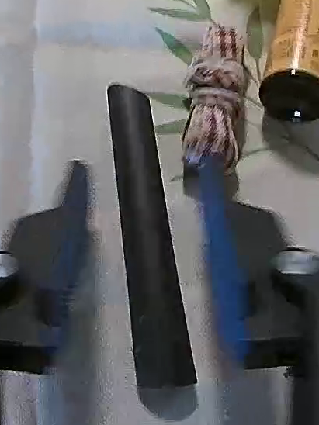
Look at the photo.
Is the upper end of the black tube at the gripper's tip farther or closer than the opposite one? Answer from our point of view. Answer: farther
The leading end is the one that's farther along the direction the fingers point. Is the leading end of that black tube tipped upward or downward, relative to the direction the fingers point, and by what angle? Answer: 30° up
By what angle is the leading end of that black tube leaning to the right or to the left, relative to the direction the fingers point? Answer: 8° left
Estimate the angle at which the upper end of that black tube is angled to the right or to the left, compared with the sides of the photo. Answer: 8° left
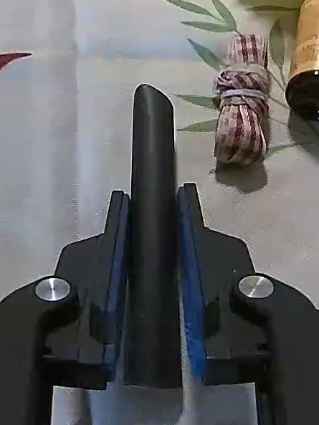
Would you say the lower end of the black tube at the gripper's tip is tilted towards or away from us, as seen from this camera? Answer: towards
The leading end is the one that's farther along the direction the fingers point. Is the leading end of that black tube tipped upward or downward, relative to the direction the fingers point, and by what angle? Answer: 29° up
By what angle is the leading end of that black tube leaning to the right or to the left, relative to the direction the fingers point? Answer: 1° right
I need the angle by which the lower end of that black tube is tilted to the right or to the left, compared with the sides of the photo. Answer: 0°
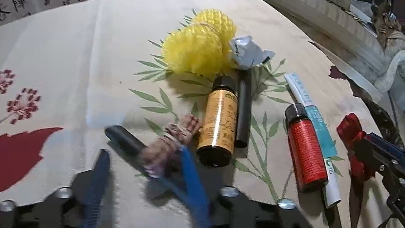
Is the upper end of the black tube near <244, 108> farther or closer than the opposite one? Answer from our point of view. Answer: farther
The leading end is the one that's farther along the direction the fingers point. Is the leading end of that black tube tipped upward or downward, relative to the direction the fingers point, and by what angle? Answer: 35° up
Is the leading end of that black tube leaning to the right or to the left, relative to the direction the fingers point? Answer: right
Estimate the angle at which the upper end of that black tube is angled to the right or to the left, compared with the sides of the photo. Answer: 3° right
